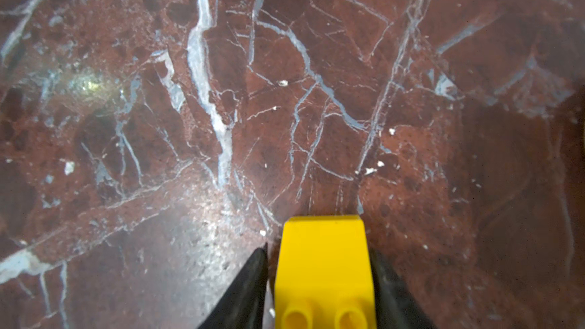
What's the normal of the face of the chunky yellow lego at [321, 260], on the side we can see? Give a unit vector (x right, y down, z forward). [-0.12, -0.72, -0.68]
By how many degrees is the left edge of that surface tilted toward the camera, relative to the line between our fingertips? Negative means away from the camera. -4
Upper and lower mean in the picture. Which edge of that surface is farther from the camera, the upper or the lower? upper
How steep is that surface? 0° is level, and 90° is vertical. 43°
